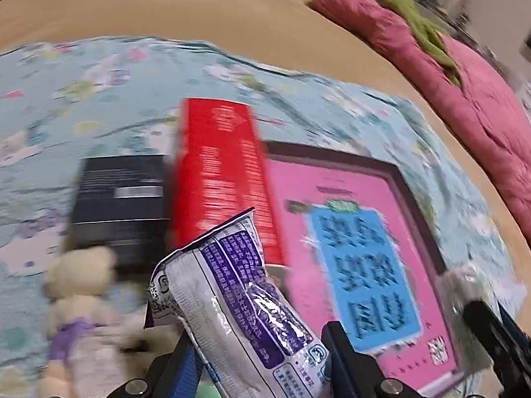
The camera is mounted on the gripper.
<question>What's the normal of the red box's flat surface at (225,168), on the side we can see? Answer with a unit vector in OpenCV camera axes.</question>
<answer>x=0.29, y=-0.63, z=-0.72</answer>
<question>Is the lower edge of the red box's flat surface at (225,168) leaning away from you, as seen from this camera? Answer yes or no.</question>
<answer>No</answer>
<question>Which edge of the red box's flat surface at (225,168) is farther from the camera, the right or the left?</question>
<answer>Right</answer>
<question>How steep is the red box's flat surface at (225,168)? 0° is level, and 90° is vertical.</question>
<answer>3 degrees</answer>
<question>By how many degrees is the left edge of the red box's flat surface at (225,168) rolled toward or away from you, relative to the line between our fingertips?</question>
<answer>16 degrees toward</answer>
